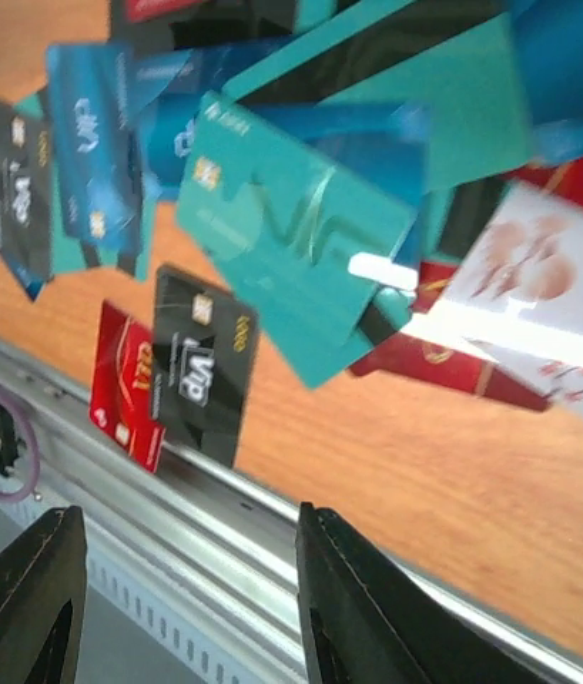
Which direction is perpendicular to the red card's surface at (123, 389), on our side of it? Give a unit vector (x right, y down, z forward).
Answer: (-0.53, 0.33, -0.78)
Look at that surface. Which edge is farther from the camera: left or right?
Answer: Left.
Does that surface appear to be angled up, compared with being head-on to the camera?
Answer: No.
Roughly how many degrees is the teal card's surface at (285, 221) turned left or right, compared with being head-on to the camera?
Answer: 36° left.
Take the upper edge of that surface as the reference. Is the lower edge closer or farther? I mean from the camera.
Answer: Farther.
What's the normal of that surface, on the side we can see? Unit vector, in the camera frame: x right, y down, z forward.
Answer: (-0.57, 0.37, -0.73)
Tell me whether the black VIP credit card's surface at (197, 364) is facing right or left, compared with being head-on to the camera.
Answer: Left.
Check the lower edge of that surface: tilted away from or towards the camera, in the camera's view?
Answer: Away.
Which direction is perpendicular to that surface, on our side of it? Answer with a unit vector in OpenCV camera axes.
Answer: (-0.52, 0.35, -0.78)
